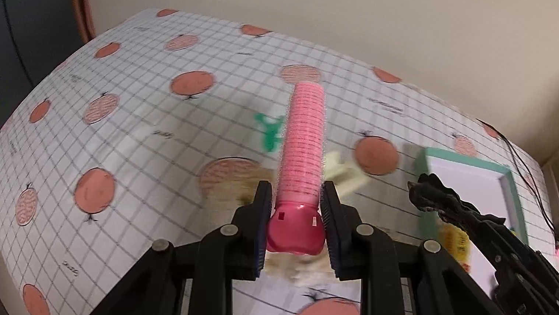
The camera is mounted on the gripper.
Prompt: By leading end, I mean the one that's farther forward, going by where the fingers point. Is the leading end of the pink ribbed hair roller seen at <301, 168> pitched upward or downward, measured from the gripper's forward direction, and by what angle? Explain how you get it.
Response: Ends: upper <308, 81>; lower <293, 253>
Axis, lower to upper (right, down, forward): (0.13, -0.88, 0.45)
Fingers: (0.05, -0.38, 0.92)
Result: Upward by 40 degrees.

